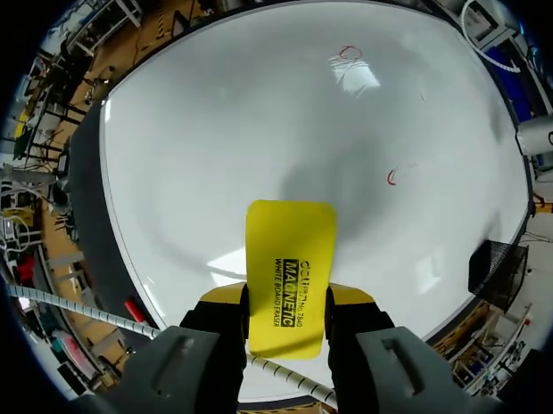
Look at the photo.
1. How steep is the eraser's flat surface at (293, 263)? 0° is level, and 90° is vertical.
6°
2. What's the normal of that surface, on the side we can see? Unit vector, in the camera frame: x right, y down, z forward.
[-0.05, -0.08, -1.00]
